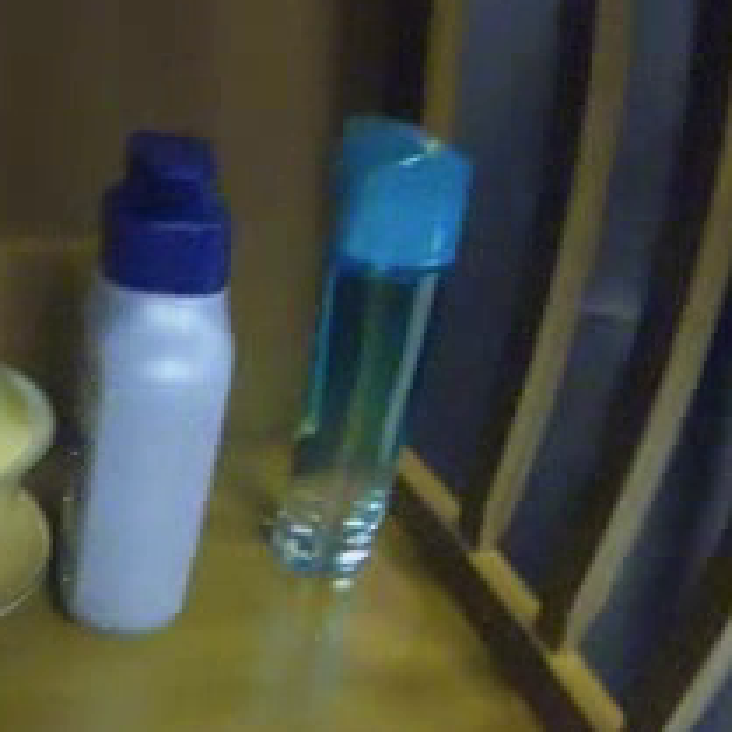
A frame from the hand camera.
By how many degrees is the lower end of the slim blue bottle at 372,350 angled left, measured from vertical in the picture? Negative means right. 12
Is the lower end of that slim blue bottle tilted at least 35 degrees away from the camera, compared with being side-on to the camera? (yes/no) no
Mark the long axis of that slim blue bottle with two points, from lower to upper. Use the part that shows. 313,576 and 409,123
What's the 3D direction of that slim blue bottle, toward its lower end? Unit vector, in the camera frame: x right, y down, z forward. (-0.19, 0.88, 0.44)
